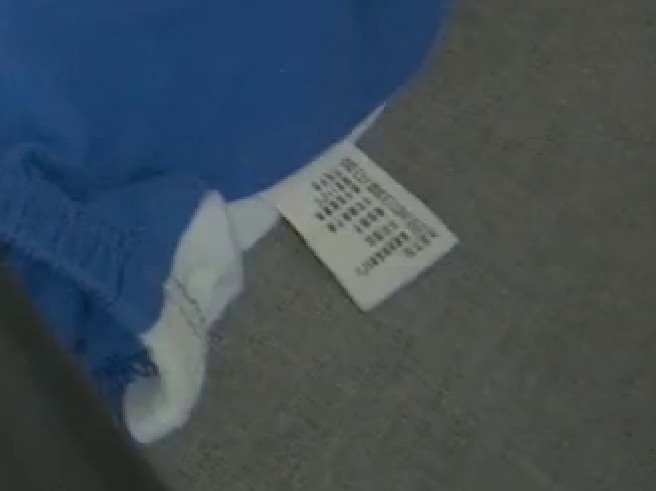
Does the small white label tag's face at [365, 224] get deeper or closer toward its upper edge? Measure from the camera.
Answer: Deeper
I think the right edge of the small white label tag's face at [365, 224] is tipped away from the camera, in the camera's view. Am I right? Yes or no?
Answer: Yes
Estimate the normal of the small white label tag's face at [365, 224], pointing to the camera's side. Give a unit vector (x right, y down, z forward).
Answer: x=0.34, y=-0.39, z=-0.86
